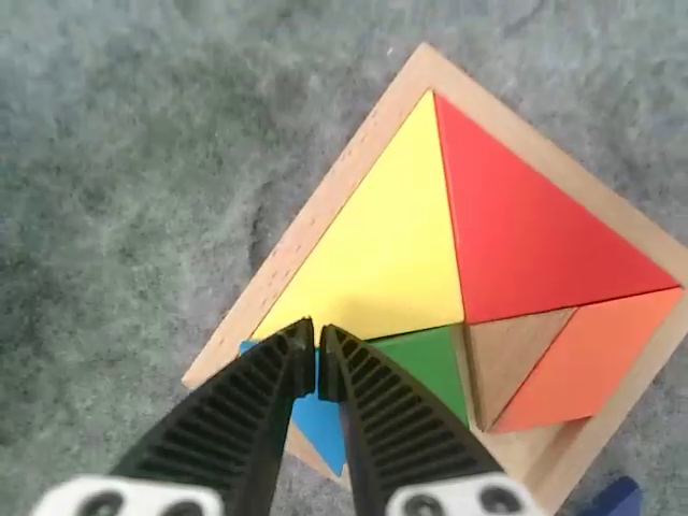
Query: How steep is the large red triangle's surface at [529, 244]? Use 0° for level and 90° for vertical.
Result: 2°
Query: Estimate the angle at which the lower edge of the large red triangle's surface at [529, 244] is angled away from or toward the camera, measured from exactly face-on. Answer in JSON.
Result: {"direction": "away", "degrees": 5}
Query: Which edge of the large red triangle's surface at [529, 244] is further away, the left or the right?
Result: right
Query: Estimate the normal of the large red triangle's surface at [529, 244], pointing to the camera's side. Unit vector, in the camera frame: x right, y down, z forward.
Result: x=0.09, y=0.10, z=-0.99
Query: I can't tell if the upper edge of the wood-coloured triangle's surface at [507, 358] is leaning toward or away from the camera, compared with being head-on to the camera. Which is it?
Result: toward
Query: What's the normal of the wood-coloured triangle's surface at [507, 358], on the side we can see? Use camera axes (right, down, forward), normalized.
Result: x=0.07, y=0.11, z=-0.99
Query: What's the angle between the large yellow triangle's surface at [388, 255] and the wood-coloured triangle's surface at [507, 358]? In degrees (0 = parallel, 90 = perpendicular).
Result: 1°
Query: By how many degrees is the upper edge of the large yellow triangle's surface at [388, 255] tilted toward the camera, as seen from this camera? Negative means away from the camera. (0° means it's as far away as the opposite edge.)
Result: 5
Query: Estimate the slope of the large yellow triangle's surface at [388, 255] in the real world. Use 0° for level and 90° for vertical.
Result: 1°
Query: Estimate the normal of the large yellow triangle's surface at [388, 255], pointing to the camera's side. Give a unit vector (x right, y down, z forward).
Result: x=0.06, y=0.09, z=-0.99
